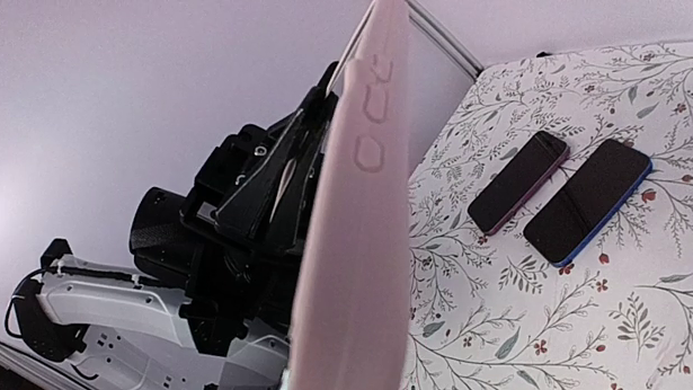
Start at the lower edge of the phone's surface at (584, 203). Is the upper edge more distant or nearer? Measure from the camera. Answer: More distant
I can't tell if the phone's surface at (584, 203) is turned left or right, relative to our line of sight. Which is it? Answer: Left
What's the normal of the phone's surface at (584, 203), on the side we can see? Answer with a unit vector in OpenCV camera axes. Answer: [-0.75, -0.56, -0.35]
